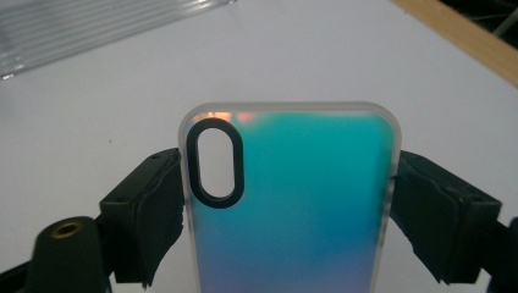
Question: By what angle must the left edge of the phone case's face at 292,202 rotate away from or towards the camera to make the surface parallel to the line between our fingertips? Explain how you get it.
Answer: Normal (right, down, forward): x=-0.04, y=0.30, z=-0.95
Line between the fingertips: x=1.00, y=0.01, z=0.01
Result: turn it towards the camera by 2 degrees

